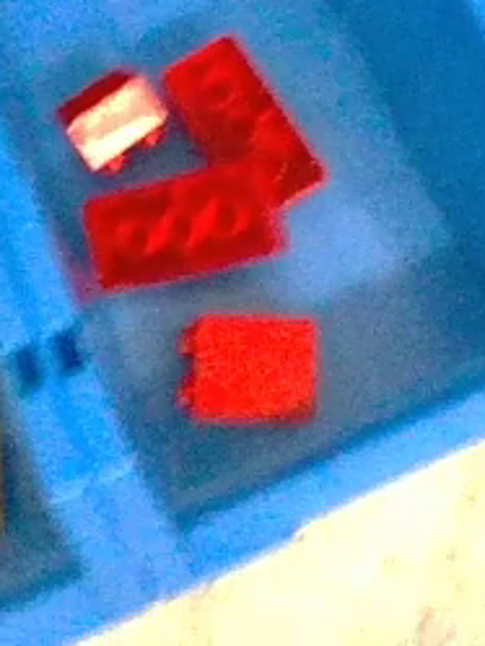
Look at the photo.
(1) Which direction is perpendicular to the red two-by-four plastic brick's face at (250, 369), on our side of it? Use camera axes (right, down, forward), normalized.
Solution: [0.12, -0.06, -0.99]
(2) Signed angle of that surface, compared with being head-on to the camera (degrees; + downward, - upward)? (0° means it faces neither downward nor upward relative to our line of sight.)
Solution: -1
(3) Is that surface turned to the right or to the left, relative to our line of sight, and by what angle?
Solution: right by 7 deg
